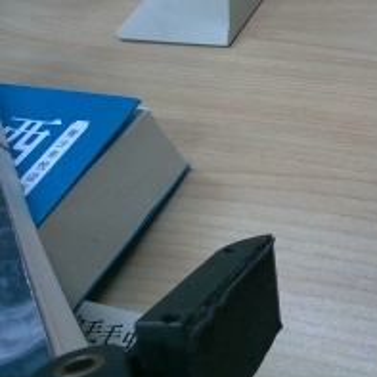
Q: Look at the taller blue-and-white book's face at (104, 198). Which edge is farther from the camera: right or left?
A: Right.
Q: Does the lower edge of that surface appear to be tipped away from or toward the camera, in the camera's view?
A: Away.
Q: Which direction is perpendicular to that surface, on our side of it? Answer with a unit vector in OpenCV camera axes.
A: x=0.79, y=0.15, z=-0.59
